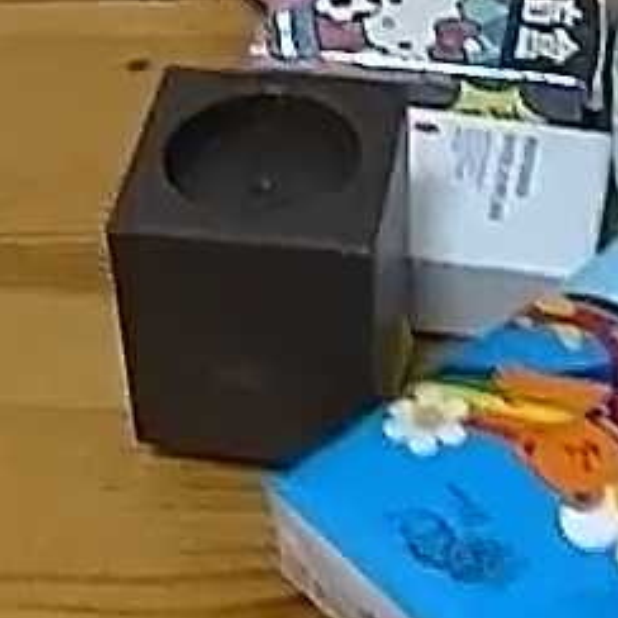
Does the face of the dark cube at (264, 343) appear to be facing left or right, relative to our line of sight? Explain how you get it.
Normal (right, down, forward): x=-0.21, y=0.71, z=-0.67
Result: left
